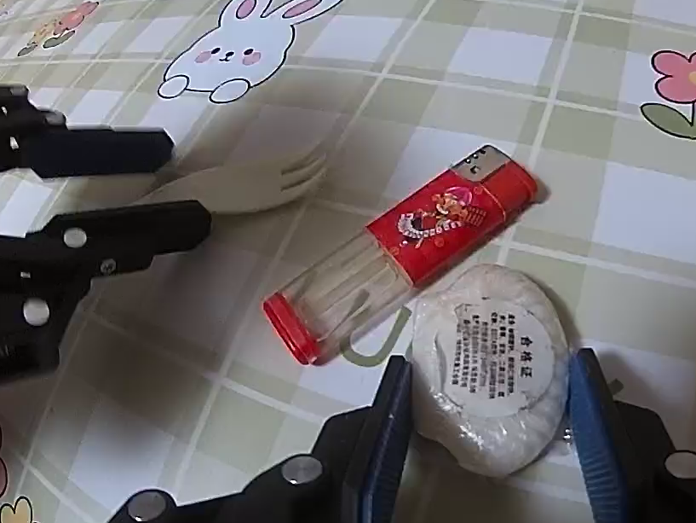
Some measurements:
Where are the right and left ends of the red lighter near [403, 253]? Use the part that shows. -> [529, 167] and [280, 340]
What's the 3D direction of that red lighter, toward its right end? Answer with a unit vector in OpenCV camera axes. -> x=0.82, y=-0.56, z=0.02
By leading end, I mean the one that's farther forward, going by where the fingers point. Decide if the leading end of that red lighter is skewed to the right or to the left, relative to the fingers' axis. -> right
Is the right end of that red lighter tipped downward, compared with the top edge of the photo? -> no
